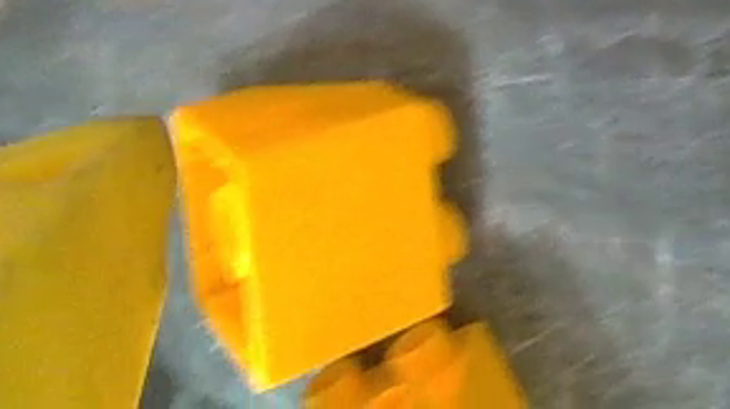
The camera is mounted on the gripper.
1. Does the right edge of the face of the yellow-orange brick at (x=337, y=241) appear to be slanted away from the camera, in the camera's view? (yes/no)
Yes.
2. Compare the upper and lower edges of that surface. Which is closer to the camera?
The upper edge.
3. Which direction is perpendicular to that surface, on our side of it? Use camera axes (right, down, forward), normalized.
[0.44, 0.27, -0.86]
